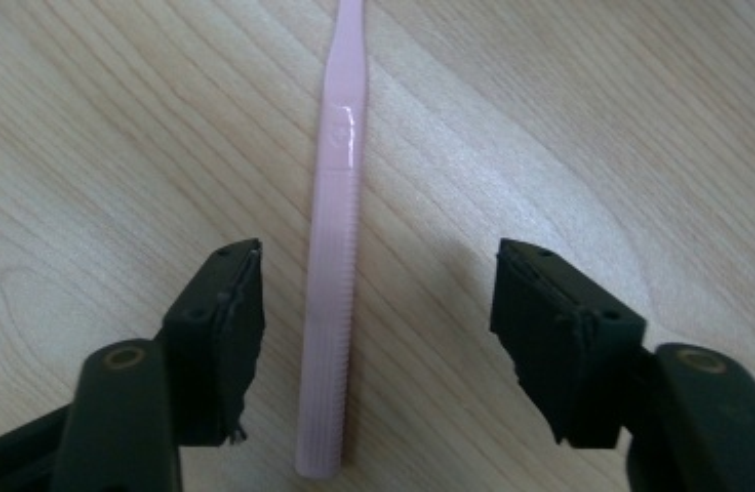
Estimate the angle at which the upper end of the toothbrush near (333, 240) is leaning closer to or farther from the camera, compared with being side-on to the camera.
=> 4° closer
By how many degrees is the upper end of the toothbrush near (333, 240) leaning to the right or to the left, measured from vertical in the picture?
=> 4° right
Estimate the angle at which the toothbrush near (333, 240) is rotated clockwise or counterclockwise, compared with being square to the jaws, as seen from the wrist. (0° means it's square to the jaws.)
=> 4° CW
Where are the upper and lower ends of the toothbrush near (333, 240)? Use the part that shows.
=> (349, 0) and (317, 478)
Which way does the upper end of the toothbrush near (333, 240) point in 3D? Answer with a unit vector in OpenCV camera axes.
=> [0.07, -1.00, -0.06]
